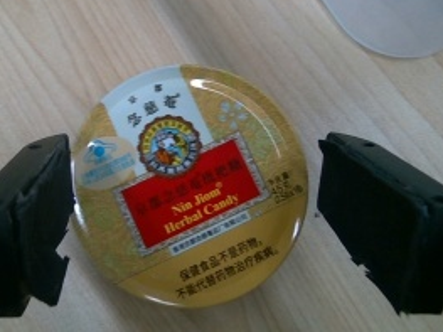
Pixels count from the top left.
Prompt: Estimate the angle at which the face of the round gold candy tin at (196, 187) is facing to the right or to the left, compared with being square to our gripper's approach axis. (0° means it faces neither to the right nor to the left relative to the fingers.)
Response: 2° left.

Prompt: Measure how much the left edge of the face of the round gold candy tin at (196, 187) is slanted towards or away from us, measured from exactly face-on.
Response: 4° towards.

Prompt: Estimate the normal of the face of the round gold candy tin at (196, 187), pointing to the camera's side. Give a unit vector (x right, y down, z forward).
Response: [0.13, -0.01, -0.99]

